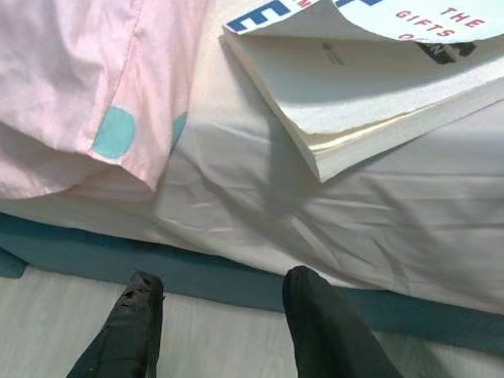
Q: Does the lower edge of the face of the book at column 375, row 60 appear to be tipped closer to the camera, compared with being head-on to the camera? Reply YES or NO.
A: YES
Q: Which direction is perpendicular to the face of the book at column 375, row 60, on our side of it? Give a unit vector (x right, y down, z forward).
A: [-0.16, -0.46, -0.87]
